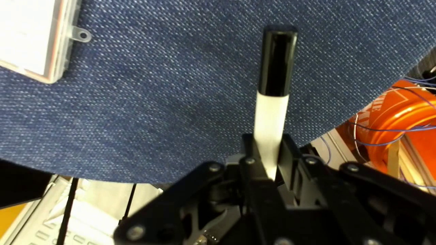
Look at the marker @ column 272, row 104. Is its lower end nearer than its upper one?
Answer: no
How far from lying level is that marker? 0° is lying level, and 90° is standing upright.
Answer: 5 degrees
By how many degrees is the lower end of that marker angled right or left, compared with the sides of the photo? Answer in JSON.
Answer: {"direction": "left", "degrees": 5}
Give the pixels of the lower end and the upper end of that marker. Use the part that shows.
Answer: column 265, row 178 and column 280, row 25
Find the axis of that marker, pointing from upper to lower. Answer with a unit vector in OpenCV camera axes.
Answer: x=0.02, y=0.87, z=0.49
